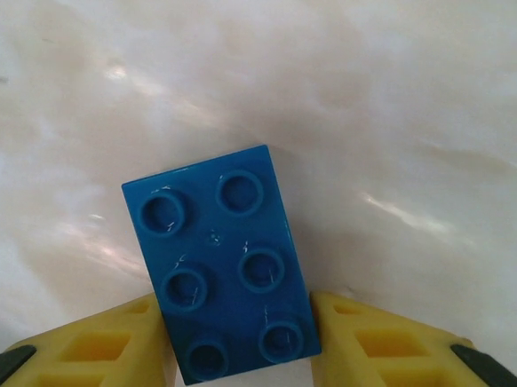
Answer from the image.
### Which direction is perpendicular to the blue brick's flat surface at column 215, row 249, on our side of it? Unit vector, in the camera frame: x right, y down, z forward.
x=0.04, y=0.14, z=-0.99

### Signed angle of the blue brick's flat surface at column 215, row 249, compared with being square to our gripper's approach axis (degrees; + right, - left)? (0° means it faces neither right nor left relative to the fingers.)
-1

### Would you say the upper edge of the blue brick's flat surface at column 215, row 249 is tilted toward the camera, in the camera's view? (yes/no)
yes

